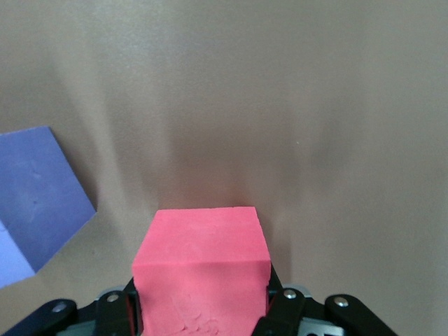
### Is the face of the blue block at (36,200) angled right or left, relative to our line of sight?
Right

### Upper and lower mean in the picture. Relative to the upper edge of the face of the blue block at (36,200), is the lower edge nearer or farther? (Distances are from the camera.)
Nearer

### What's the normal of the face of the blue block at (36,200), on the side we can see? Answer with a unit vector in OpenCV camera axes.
[0.93, -0.34, -0.13]

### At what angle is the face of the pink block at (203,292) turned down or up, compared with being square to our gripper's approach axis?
Down by 5 degrees

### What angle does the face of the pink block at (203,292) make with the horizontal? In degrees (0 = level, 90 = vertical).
4 degrees

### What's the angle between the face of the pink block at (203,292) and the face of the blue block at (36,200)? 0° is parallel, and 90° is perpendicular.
86 degrees

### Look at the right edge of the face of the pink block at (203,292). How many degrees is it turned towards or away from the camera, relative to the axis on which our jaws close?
Away from the camera by 1 degree

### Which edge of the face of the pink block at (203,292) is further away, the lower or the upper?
The lower edge

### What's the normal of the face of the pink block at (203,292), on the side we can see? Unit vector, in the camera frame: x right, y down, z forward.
[0.01, 0.19, -0.98]

